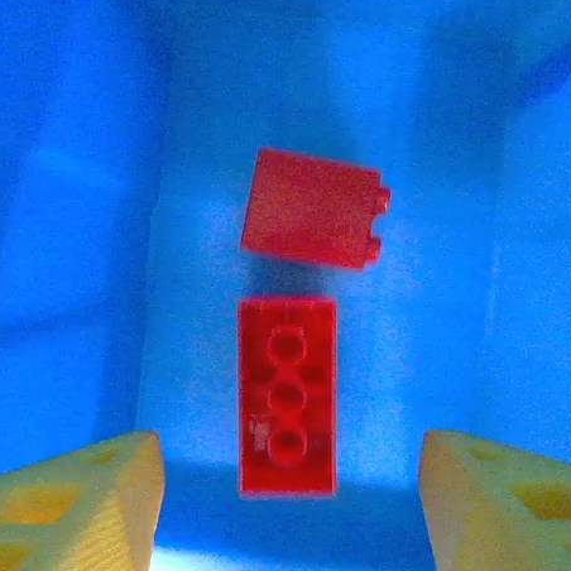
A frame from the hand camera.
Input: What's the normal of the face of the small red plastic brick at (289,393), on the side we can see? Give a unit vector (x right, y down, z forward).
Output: [-0.01, 0.07, -1.00]
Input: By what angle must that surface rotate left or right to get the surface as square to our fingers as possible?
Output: 0 degrees
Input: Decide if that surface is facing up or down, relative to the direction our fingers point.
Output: Up
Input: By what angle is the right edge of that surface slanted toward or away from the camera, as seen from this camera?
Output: 0 degrees
